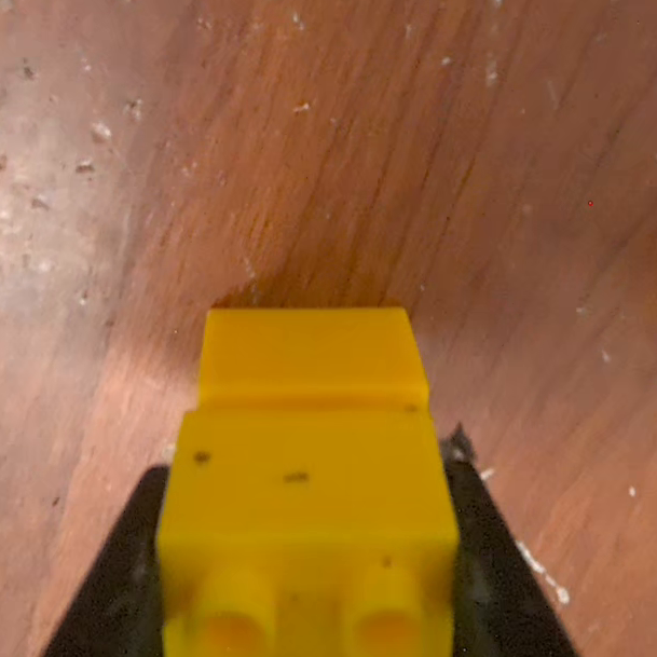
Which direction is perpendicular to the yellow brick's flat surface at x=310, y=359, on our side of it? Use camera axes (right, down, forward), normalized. x=0.03, y=-0.77, z=-0.64
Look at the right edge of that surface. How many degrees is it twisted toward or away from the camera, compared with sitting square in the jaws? 1 degree away
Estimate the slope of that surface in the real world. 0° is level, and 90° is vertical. 82 degrees
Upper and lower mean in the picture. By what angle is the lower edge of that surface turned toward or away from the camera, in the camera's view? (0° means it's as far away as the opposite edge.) 48 degrees toward
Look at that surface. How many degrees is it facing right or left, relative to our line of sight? 1 degree right
